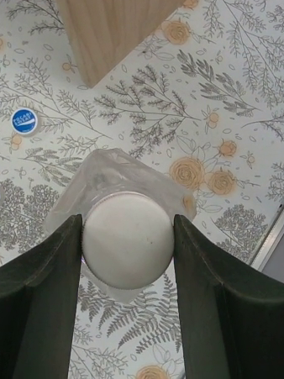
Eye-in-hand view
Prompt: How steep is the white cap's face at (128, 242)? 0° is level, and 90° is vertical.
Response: 2 degrees.

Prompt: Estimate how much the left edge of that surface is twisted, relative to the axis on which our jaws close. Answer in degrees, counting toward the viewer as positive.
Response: 5

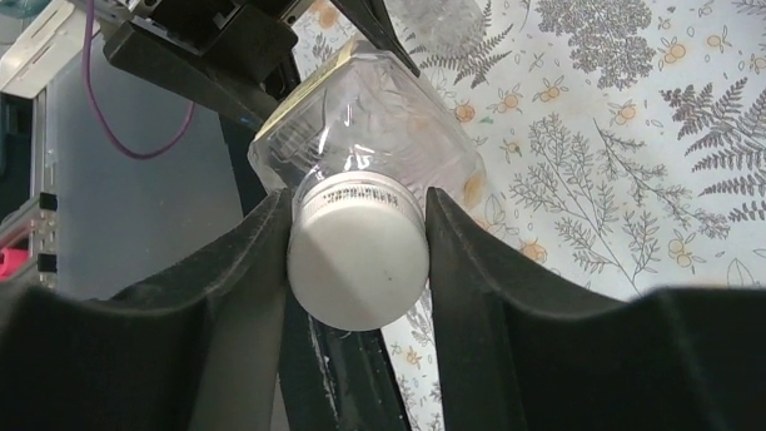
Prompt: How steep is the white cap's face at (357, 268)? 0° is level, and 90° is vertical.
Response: 49 degrees.

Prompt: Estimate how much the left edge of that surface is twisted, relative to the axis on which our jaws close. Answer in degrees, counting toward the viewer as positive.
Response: 3

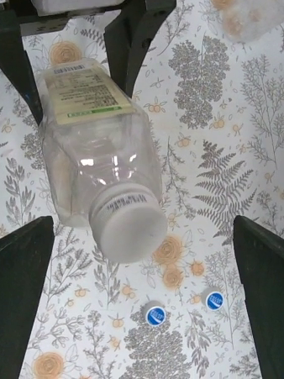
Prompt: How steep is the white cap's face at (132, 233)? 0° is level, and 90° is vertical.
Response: 32 degrees.

